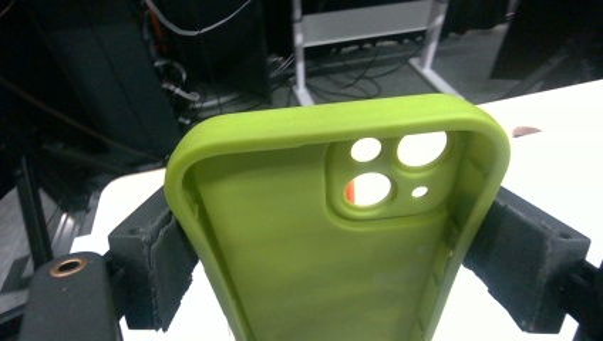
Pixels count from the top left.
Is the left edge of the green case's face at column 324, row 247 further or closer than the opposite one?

Closer

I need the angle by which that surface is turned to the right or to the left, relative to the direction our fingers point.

Right by 6°

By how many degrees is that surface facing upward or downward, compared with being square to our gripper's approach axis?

Down by 14°

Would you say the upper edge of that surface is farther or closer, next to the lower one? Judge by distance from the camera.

Closer

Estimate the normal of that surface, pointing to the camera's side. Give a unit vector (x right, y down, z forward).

[0.09, 0.52, -0.85]

